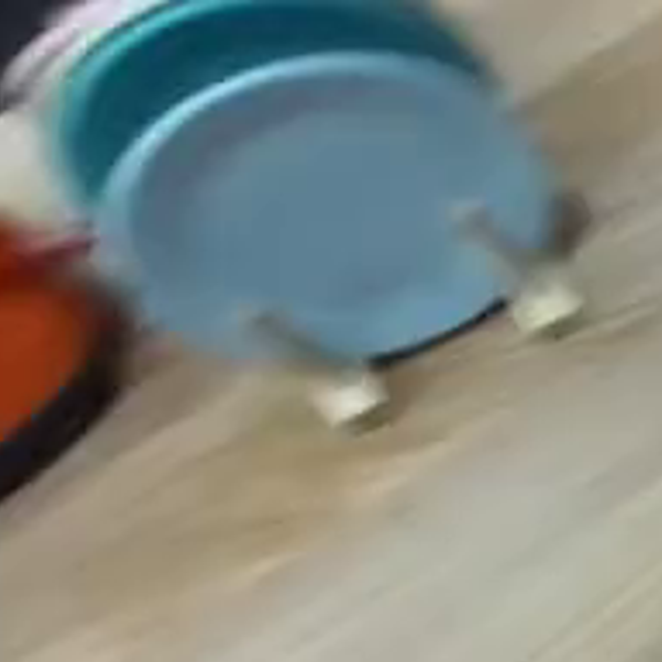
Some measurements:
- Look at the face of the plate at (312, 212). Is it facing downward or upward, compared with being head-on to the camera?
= Down
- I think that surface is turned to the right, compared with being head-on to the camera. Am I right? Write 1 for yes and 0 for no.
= 1
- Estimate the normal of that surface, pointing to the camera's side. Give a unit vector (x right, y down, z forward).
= x=0.31, y=0.71, z=-0.63
